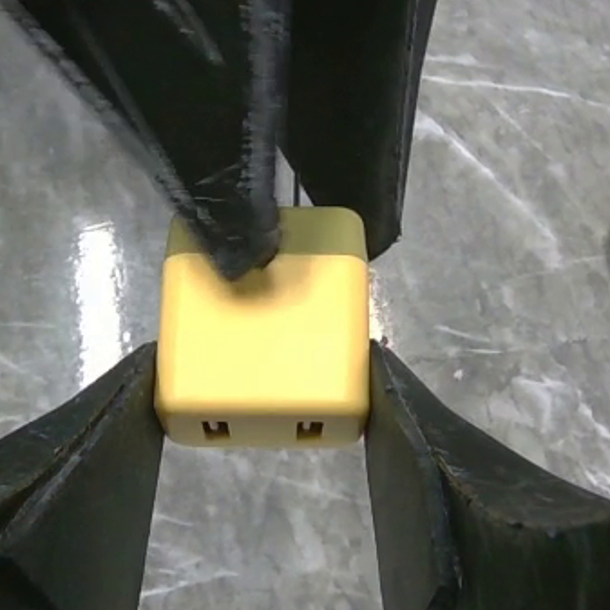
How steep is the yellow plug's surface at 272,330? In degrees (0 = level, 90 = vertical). 11°.
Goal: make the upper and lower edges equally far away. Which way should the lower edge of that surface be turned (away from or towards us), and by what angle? Turn it away from us by 23°.
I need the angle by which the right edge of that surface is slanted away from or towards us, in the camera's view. Towards by 2°.
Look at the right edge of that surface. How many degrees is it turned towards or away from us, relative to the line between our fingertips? 0°.
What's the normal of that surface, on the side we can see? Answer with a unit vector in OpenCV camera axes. (0.01, -0.42, -0.91)
